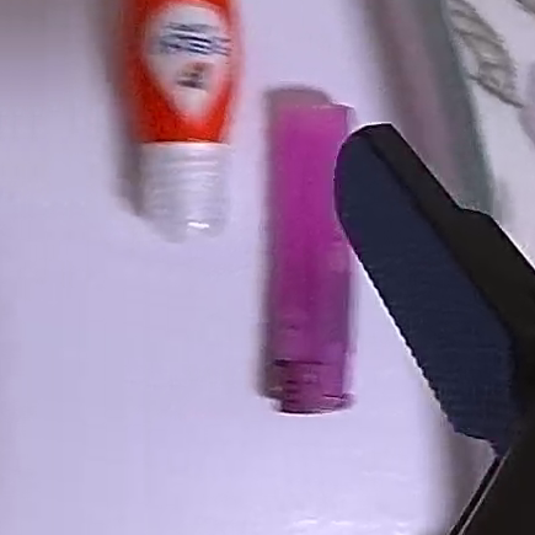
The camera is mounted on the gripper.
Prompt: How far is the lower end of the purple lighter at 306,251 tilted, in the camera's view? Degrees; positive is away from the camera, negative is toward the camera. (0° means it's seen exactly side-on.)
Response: -3

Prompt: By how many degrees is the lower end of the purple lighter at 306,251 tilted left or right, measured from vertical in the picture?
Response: 1° right

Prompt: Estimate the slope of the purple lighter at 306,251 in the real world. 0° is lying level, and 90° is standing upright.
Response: 6°

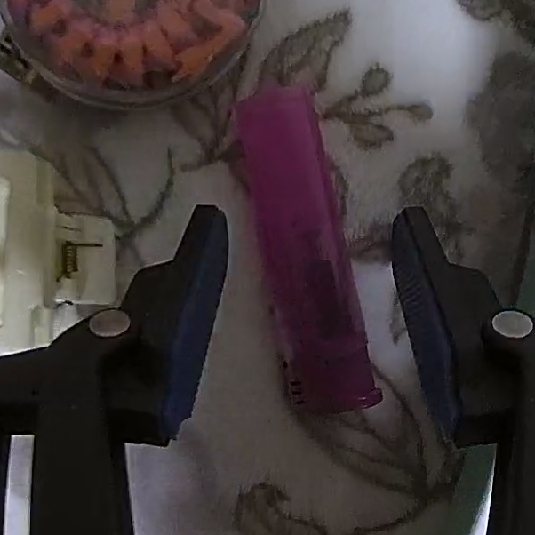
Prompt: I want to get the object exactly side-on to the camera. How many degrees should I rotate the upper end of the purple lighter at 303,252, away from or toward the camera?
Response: turn it 3° away from the camera

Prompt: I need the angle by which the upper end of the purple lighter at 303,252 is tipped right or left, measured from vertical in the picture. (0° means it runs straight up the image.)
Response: 12° left

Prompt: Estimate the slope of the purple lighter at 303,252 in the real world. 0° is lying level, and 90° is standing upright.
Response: 5°

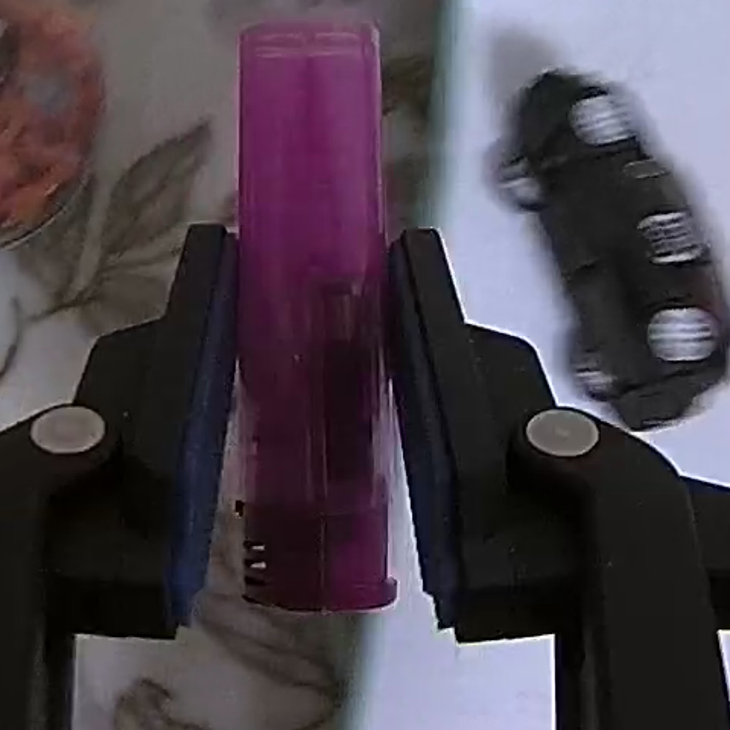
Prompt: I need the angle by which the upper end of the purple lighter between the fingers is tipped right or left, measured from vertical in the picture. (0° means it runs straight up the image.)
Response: 1° left

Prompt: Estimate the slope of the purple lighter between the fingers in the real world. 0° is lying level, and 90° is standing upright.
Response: 7°

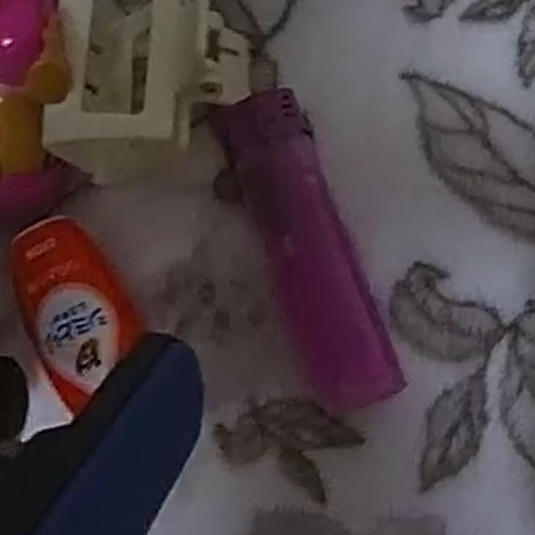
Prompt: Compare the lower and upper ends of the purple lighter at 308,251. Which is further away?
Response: upper

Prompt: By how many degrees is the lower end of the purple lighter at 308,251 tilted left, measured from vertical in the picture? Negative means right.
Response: -21

